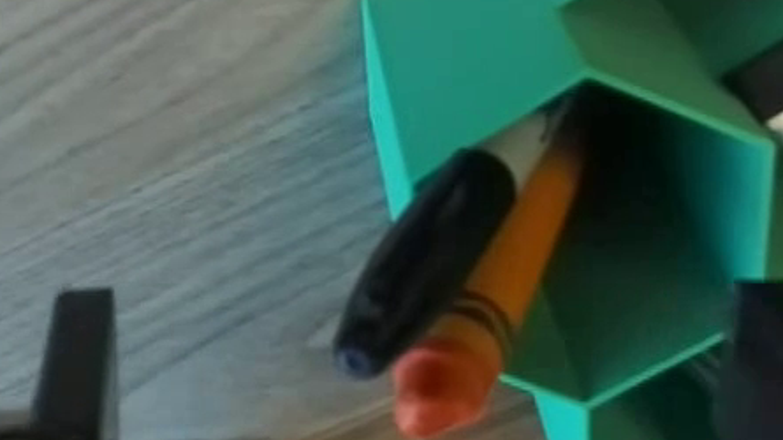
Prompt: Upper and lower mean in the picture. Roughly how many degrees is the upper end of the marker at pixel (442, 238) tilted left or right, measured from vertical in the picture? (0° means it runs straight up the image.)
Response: 37 deg right

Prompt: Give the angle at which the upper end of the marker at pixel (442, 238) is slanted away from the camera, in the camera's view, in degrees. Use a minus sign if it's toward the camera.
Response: 49

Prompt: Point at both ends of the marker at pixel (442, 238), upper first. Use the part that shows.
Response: (544, 103) and (343, 370)

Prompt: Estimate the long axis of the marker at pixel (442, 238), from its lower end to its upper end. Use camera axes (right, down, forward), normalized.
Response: (0.43, -0.52, 0.74)

